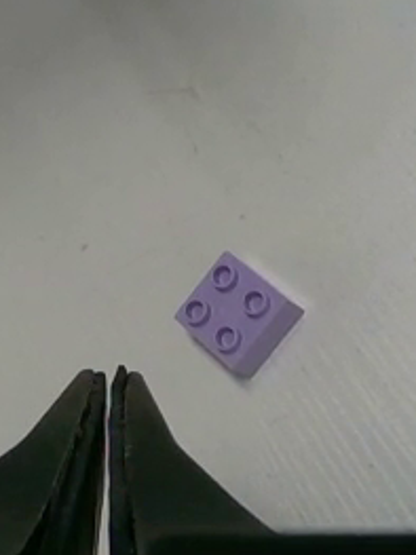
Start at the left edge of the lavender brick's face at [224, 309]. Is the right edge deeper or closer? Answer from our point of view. closer
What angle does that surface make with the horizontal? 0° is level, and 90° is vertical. 1°
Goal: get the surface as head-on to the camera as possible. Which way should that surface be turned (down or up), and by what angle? turn it 13° down
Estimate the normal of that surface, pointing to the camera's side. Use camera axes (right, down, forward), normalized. [-0.41, -0.25, -0.88]
